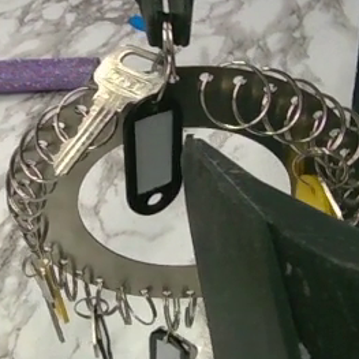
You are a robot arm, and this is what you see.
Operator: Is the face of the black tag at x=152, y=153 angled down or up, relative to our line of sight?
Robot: down
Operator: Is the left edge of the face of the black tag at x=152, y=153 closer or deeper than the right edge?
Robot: closer
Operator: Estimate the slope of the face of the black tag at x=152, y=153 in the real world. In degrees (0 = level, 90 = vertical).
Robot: 79 deg
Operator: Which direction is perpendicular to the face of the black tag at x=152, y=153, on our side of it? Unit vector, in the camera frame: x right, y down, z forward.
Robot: [0.50, 0.43, -0.75]
